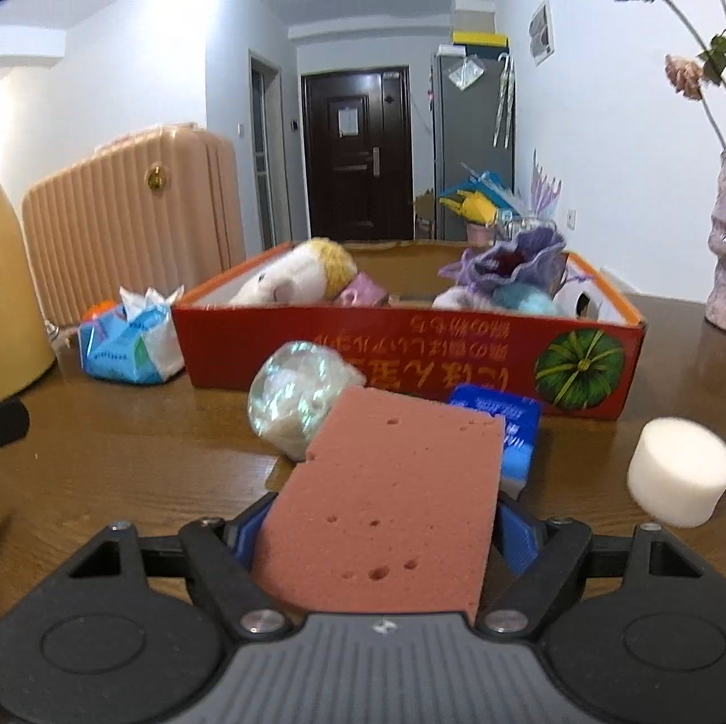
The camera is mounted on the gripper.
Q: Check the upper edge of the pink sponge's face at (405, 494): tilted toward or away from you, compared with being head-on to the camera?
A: away from me
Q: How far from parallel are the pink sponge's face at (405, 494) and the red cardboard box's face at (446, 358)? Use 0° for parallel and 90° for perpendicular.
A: 85 deg
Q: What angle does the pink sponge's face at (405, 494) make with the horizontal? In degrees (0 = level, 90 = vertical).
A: 9 deg
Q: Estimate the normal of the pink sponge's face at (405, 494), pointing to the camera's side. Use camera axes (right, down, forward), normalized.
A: (-0.02, -0.82, -0.57)
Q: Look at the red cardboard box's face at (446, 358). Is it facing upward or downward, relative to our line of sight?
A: downward
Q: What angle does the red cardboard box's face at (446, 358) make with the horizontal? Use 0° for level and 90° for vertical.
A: 88 deg
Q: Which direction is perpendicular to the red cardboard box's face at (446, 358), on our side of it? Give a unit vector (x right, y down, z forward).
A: (-0.24, 0.48, -0.84)
